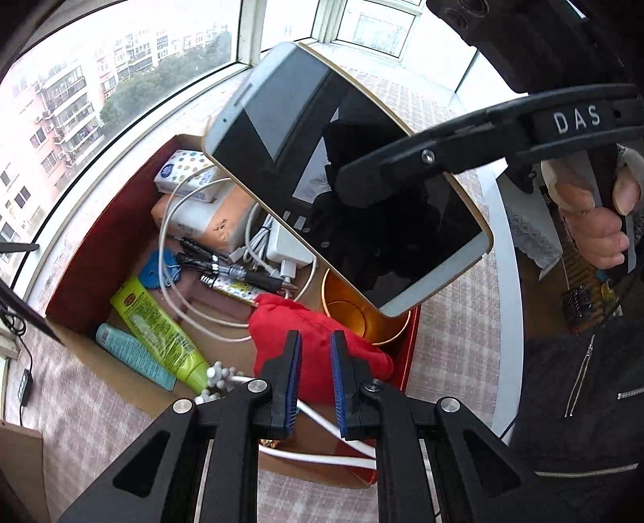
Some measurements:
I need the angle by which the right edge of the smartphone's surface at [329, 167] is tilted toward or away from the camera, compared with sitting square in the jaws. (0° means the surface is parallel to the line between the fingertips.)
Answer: 12° toward
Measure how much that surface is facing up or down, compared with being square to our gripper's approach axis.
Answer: 14° down
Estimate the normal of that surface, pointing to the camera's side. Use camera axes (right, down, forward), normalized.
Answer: (-0.19, 0.44, -0.88)
